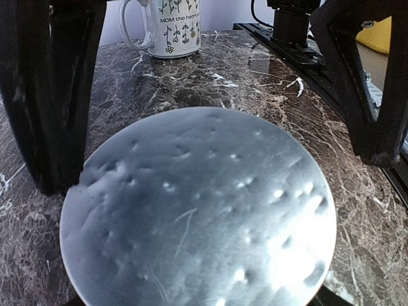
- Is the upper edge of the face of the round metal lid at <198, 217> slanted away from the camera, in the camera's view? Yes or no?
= Yes.
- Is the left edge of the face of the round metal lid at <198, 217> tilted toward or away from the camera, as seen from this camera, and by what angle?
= Away from the camera by 3°.
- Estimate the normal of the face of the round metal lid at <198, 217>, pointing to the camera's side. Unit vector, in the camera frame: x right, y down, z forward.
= [-0.03, -0.69, -0.73]
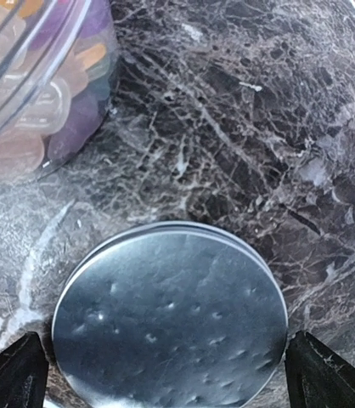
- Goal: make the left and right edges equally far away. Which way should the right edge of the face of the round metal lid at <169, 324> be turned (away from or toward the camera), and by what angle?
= Turn it toward the camera by 4°.
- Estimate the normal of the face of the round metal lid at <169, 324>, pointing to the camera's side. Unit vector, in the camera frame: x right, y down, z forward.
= [0.09, 0.07, -0.99]
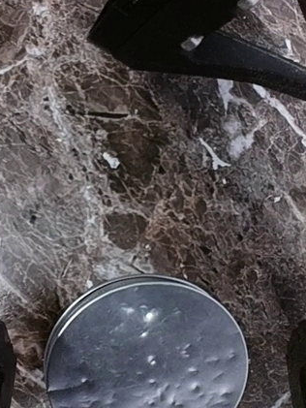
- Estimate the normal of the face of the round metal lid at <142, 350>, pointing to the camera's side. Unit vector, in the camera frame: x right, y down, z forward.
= [0.23, -0.11, -0.97]
